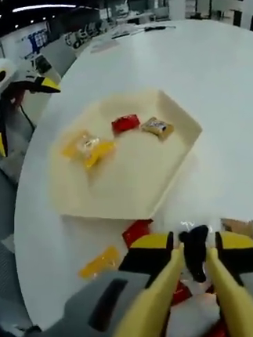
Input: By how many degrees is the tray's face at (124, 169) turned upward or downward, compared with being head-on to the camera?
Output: 34 deg up
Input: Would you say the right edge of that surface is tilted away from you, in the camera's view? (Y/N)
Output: N
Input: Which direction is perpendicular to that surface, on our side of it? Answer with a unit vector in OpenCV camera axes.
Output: x=-0.33, y=-0.53, z=-0.78
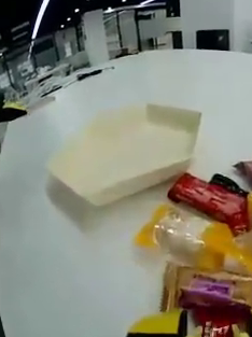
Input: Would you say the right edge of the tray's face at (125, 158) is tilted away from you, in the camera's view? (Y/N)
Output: N
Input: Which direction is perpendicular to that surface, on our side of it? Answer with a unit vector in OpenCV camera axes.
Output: x=-0.29, y=-0.79, z=-0.54
